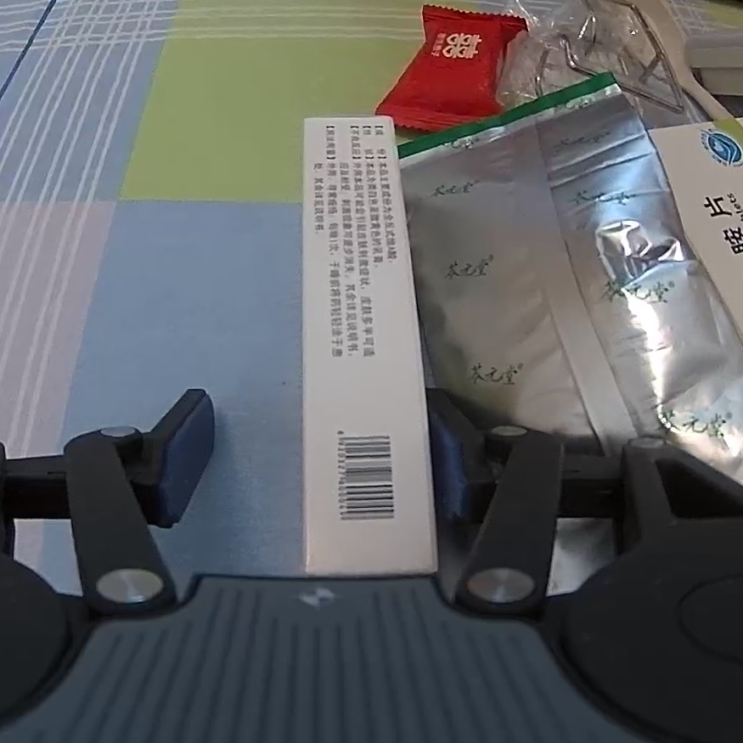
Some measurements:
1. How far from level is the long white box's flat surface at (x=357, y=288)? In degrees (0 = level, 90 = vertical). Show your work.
Normal (right, down, forward): x=0.03, y=-0.40, z=-0.91
Up: x=0.07, y=-0.40, z=-0.91
Result: 2 degrees
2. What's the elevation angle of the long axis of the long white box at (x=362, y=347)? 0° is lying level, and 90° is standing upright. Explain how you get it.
Ends: upper (x=355, y=116); lower (x=364, y=576)
Axis, lower to upper (right, down, forward): x=-0.03, y=-0.91, z=0.42
Up: x=0.07, y=-0.40, z=-0.91
Result: 1 degree
